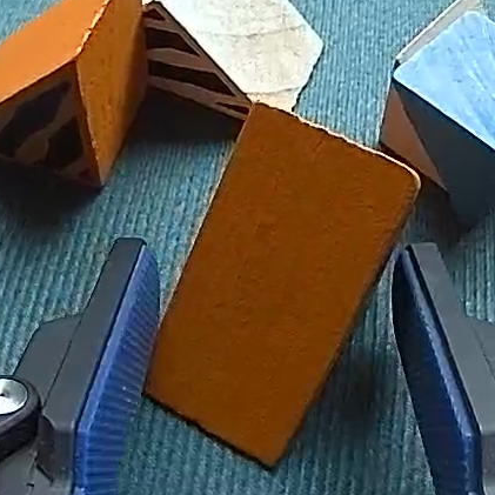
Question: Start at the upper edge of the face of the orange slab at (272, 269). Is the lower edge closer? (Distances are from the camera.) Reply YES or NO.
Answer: NO

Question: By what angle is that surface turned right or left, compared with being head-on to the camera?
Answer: 25 degrees left

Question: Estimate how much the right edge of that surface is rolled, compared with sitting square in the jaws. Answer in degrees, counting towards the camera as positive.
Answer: 25

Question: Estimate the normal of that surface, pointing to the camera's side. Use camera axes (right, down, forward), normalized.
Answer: [-0.44, 0.25, -0.87]

